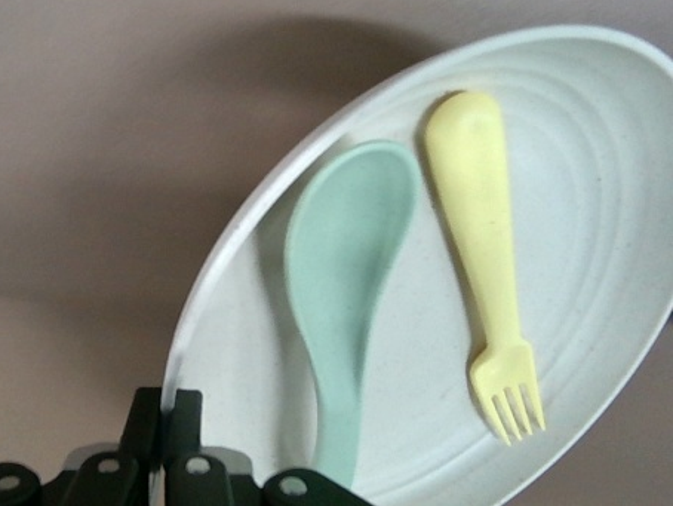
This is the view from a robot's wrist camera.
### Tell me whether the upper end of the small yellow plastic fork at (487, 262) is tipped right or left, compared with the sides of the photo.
left

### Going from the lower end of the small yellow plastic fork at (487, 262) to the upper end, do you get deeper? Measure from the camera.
no

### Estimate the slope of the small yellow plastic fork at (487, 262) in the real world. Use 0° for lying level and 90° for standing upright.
1 degree

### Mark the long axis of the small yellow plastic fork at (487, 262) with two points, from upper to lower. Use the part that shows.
(456, 93) and (520, 444)

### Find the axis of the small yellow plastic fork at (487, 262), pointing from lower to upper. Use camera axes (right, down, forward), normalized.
[-0.25, -0.82, -0.51]

